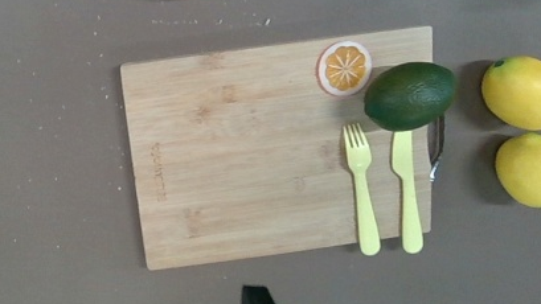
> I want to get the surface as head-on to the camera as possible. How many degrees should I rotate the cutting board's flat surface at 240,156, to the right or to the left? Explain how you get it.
Normal (right, down, forward): (0.28, 0.29, -0.91)
Result: turn it 14 deg left
